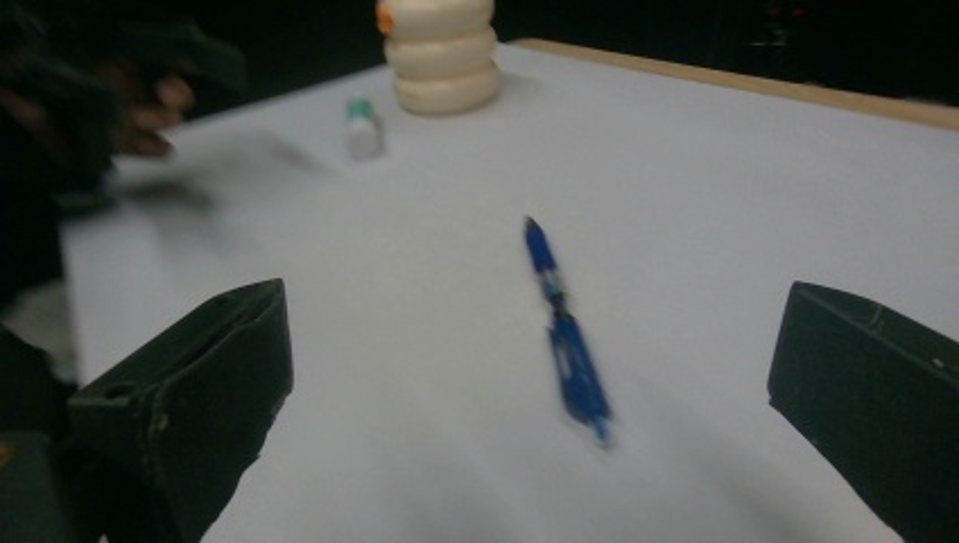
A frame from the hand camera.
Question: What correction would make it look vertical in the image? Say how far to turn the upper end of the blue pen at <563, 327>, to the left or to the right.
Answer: turn it 17 deg right

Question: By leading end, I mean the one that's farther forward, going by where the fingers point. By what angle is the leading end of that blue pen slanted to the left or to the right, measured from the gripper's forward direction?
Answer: 5 deg left

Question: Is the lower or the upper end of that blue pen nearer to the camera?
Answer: lower

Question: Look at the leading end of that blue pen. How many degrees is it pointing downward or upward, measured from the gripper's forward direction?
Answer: 20 deg up

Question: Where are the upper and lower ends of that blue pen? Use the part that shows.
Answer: <529, 217> and <599, 445>

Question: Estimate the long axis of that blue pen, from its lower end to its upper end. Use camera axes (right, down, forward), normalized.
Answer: x=-0.08, y=-0.61, z=0.79

